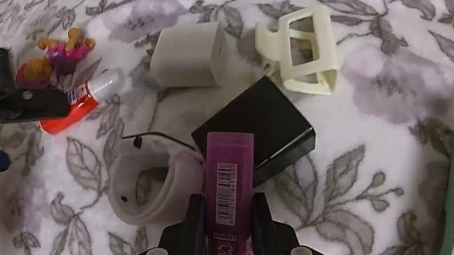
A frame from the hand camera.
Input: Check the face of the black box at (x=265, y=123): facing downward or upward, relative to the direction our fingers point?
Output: Upward.
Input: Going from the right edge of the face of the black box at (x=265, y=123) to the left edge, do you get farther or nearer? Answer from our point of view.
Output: Farther.
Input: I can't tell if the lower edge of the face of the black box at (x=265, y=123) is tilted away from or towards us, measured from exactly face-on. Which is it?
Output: Towards us.
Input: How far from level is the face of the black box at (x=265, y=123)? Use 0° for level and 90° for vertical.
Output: 8°.
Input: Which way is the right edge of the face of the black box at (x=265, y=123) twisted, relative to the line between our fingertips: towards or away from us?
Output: Towards us.
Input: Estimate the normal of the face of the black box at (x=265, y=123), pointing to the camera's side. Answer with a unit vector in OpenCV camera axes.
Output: (-0.33, -0.35, -0.88)
